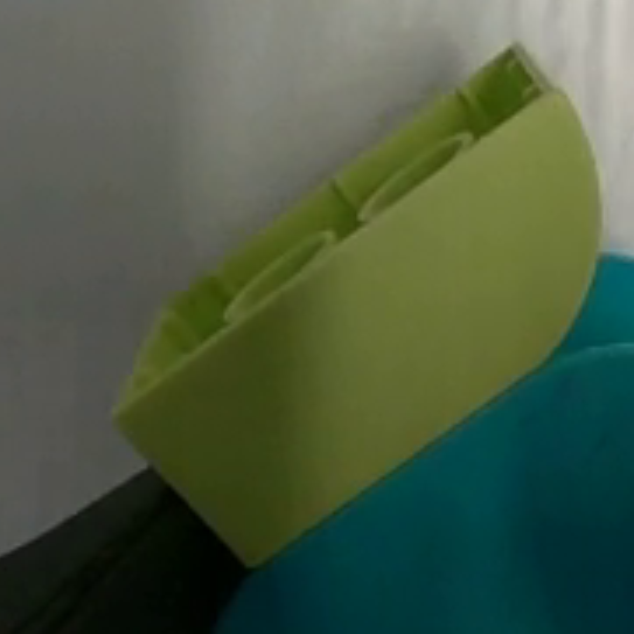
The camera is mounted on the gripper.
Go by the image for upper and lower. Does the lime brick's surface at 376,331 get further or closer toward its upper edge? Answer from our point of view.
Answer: Closer
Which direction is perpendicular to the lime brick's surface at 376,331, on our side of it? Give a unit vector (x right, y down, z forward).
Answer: (0.10, 0.29, -0.95)
